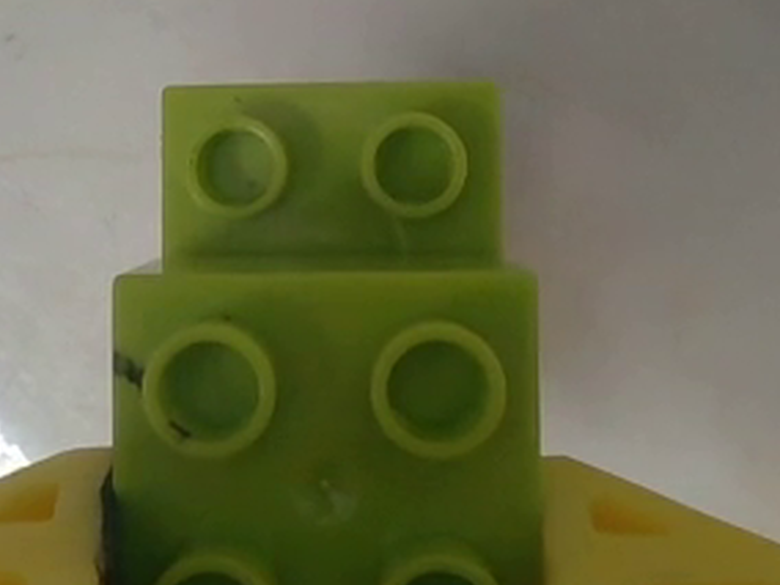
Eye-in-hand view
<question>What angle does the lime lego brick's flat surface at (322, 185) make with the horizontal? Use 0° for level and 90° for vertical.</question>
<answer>4 degrees.</answer>
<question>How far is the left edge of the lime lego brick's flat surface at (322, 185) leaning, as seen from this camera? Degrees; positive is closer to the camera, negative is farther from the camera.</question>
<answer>-4</answer>
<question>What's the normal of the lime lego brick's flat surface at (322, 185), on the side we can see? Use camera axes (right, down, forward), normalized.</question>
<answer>x=-0.01, y=0.10, z=-0.99</answer>
